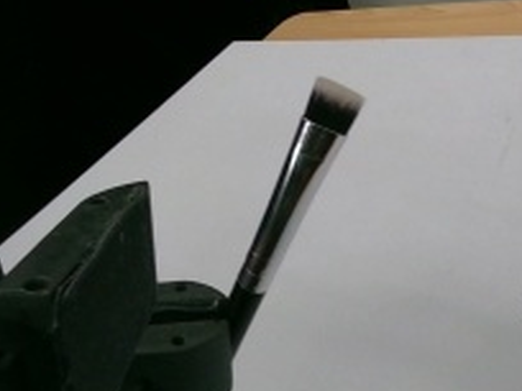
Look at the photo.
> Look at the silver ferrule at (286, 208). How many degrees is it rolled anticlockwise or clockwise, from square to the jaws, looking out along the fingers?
22 degrees clockwise
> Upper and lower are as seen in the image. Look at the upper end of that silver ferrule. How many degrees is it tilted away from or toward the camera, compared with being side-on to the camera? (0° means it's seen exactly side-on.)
25 degrees toward
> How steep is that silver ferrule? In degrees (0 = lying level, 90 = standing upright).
43 degrees
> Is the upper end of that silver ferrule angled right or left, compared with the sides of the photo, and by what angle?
25 degrees right
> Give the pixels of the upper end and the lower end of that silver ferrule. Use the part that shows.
(323, 127) and (249, 290)
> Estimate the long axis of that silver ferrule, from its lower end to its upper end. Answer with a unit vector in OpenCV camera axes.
x=0.36, y=-0.84, z=-0.40
